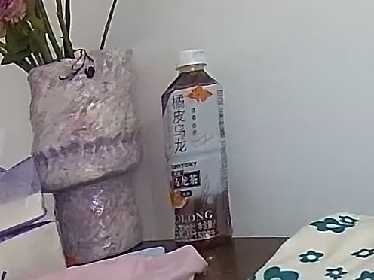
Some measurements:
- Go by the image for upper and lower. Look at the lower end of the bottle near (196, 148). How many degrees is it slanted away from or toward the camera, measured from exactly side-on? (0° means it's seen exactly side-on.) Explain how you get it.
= Ends: lower (204, 248); upper (193, 49)
Axis, upper to lower (right, down, forward): [0.11, 0.99, 0.02]
Result: Away by 2 degrees
